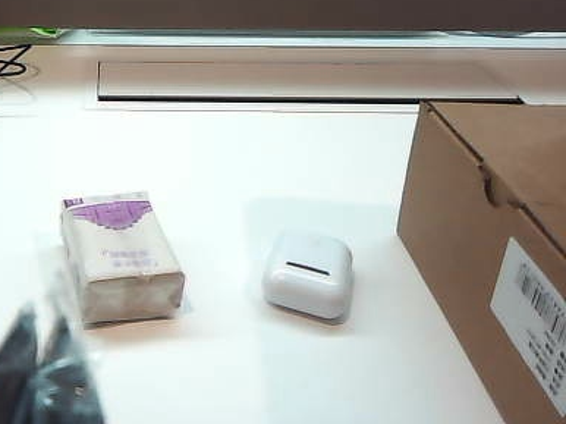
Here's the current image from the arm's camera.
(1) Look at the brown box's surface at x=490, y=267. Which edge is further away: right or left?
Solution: The left edge
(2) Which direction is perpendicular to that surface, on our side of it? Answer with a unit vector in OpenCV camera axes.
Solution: x=-0.98, y=0.00, z=-0.22
